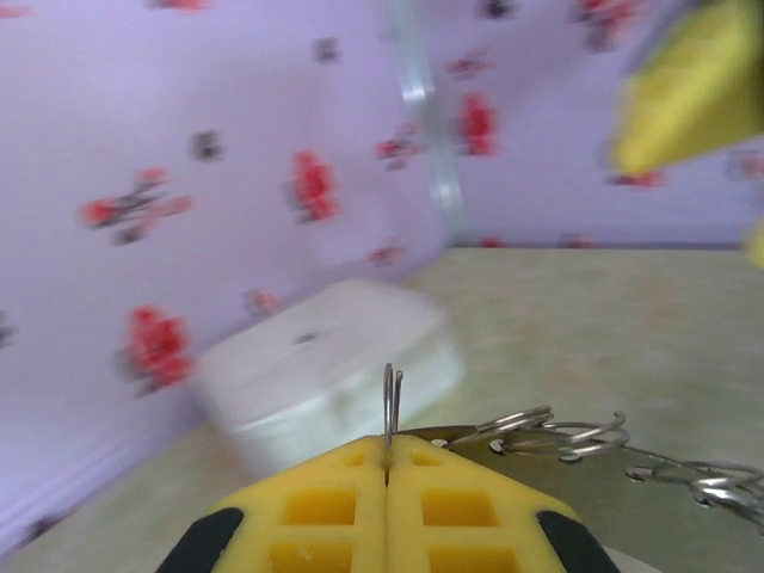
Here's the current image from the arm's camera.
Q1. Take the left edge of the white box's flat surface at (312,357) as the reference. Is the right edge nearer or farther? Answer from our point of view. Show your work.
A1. Normal (right, down, forward): [-0.29, -0.88, -0.38]
Result: Nearer

